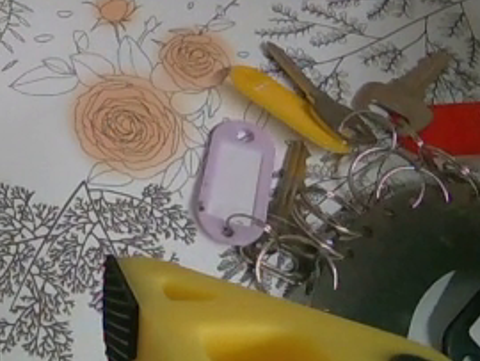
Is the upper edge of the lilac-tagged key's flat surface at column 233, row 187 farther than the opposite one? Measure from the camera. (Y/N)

Y

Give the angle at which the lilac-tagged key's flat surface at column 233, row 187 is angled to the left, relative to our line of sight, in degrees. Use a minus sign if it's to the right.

-18

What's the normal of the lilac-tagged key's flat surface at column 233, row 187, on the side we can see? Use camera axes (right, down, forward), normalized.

[0.28, -0.49, -0.83]

